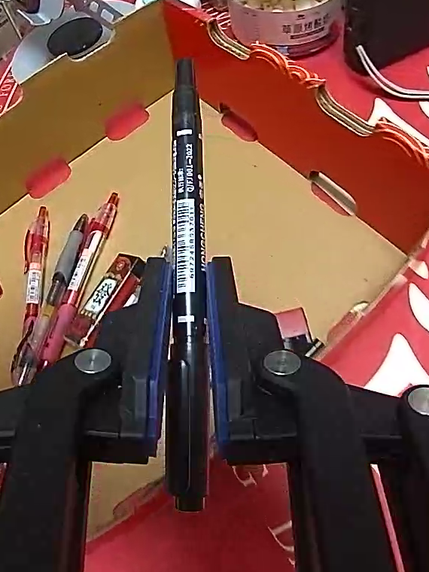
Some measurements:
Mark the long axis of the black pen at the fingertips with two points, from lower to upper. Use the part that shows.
column 190, row 510 and column 186, row 59

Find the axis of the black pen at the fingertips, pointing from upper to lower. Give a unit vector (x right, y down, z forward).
(0.04, 0.92, -0.39)

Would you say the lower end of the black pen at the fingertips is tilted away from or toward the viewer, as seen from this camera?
toward

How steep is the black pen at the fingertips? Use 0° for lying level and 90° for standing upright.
0°

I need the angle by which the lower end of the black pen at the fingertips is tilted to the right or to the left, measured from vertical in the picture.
right by 1°

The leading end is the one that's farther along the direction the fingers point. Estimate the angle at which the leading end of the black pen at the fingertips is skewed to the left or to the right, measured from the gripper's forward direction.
left by 1°

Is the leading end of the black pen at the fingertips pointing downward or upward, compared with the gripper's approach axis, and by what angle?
up by 36°

